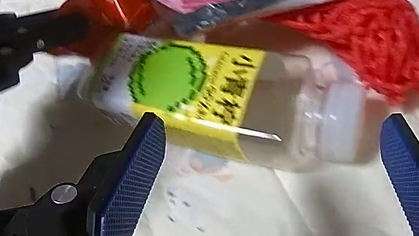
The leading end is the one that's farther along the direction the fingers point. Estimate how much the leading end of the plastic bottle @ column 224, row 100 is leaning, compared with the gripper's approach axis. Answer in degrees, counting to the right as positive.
-71
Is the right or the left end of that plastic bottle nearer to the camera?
Right
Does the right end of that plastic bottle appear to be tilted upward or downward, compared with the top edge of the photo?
Down
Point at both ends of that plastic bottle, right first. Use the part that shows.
column 362, row 133 and column 88, row 58
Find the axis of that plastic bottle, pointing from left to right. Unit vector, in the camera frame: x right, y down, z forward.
x=0.88, y=0.26, z=-0.39
